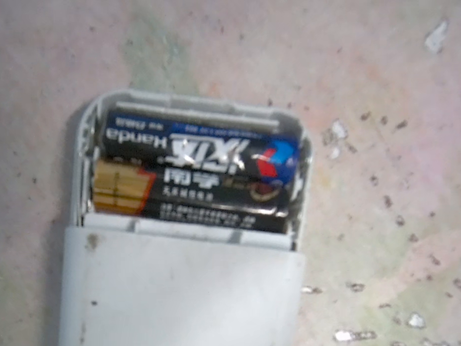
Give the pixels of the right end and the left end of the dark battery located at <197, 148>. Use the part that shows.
<297, 164> and <100, 132>
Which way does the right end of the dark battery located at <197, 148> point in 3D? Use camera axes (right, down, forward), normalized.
(0.97, 0.18, 0.13)
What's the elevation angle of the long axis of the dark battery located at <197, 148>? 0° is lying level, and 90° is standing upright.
3°.
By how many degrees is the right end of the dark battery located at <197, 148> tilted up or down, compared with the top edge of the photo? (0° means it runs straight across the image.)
Down by 9°.
